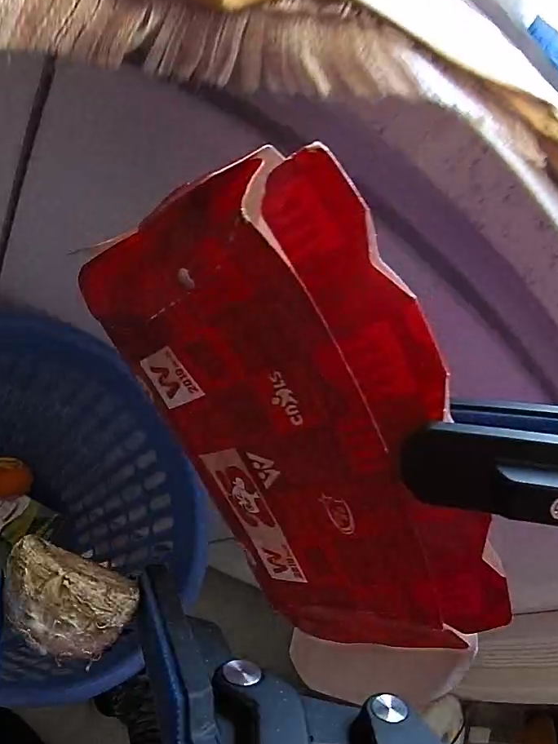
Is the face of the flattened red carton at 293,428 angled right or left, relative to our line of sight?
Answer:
Left
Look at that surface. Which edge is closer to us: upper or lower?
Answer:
Upper
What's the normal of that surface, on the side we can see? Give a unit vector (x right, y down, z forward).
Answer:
(-0.43, 0.46, -0.78)
